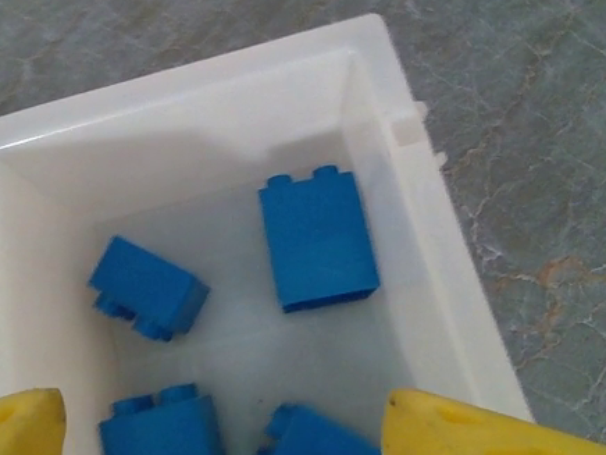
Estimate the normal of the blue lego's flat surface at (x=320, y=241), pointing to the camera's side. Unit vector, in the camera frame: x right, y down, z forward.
[-0.02, -0.24, -0.97]

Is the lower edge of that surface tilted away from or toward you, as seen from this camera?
Toward.

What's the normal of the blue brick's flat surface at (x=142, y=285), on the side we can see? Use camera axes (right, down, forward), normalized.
[0.02, -0.22, -0.98]

